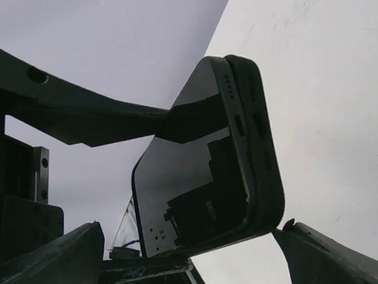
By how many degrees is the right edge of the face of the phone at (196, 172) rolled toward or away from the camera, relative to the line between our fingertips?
64° toward
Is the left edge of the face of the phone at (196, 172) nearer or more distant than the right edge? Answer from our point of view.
more distant
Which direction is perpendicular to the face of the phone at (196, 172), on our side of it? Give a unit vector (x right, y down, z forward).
x=-0.91, y=-0.01, z=-0.41
